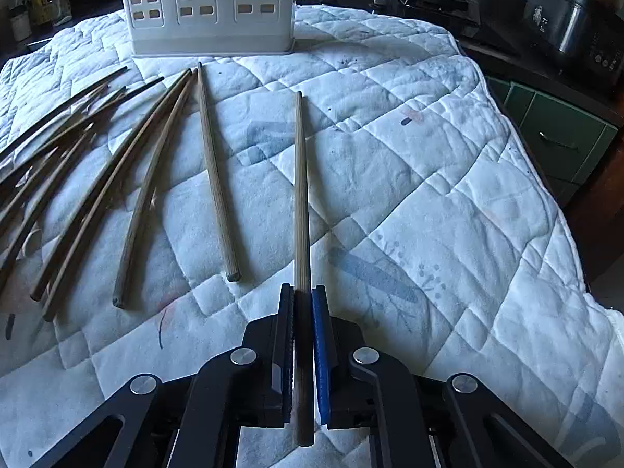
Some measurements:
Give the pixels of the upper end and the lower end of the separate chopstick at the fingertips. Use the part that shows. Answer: (298, 92) and (304, 446)
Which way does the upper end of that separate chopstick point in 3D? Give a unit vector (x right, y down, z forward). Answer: (-0.04, -0.74, 0.67)
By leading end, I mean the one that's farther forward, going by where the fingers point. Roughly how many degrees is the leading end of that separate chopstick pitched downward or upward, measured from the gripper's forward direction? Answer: Up by 30 degrees
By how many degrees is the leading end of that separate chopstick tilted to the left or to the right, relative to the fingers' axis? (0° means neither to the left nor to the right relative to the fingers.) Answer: 0 degrees
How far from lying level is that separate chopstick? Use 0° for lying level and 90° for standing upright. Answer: 6 degrees
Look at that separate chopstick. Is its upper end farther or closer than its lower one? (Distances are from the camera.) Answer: Farther
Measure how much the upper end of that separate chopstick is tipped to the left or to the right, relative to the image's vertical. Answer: Left by 1 degree
